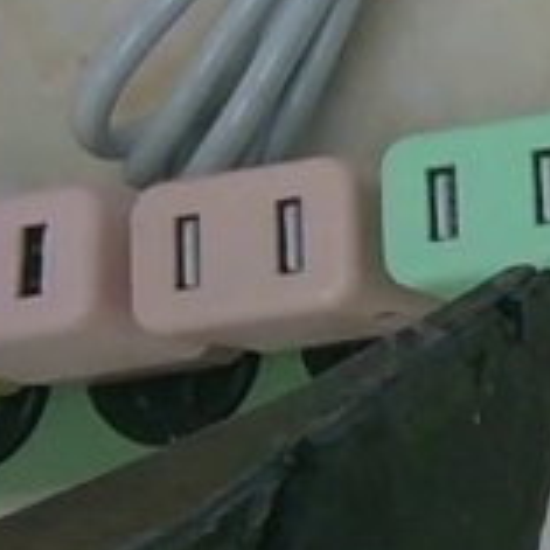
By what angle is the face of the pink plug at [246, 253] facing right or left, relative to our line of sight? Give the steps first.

Normal (right, down, forward): x=-0.54, y=-0.13, z=-0.83
Result: Left by 34 degrees

